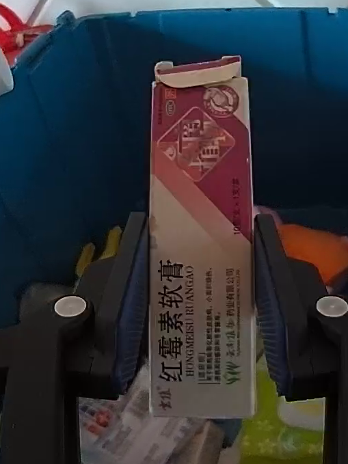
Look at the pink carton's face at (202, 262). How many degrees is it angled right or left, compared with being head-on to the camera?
left by 3°
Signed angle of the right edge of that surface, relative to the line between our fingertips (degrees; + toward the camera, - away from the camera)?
3
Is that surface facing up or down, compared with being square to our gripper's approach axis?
up
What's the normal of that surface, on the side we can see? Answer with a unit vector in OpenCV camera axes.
x=-0.11, y=-0.12, z=-0.99
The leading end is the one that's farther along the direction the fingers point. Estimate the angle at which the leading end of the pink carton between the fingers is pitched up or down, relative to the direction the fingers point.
up by 53°
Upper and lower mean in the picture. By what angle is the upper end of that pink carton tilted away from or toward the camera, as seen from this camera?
away by 7°
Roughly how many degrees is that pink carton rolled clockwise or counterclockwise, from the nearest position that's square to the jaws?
0°
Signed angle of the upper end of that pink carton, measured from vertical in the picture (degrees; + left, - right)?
0
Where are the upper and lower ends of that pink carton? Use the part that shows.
(201, 56) and (201, 418)
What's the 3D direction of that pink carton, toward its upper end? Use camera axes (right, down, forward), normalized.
x=0.02, y=-0.99, z=0.12
